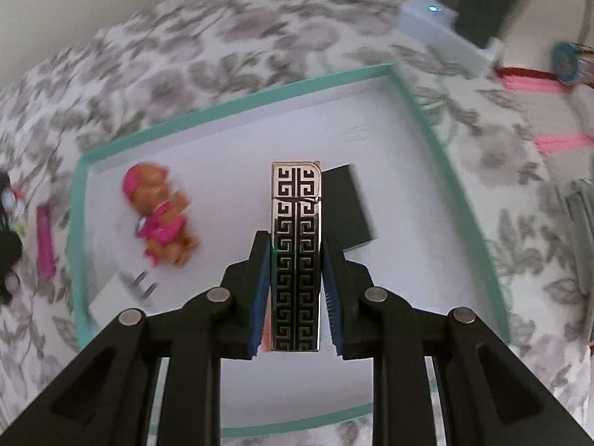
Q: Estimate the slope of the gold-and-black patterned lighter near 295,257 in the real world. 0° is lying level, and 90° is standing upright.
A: 15 deg
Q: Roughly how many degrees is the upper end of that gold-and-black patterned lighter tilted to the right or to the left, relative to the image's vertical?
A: right by 1 deg
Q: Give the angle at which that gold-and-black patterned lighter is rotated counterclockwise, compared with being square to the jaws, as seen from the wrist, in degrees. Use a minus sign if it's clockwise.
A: -1
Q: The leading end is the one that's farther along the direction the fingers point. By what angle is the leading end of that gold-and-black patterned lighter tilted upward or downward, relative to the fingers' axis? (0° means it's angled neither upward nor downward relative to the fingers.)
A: up by 64 deg
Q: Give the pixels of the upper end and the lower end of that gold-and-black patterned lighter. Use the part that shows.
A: 296,161 and 294,351
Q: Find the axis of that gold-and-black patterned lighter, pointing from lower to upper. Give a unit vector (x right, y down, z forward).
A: x=0.01, y=-1.00, z=-0.01
